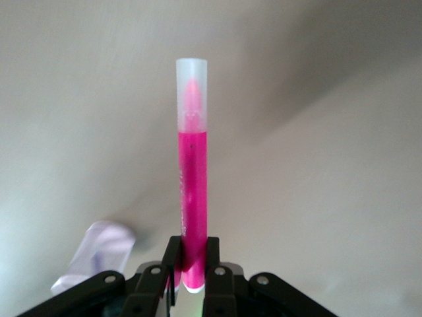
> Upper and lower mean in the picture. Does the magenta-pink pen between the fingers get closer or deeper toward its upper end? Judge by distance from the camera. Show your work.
Ends: upper <191, 58>; lower <196, 292>
Axis, lower to upper (right, down, forward): x=0.00, y=-0.97, z=-0.25
Result: closer
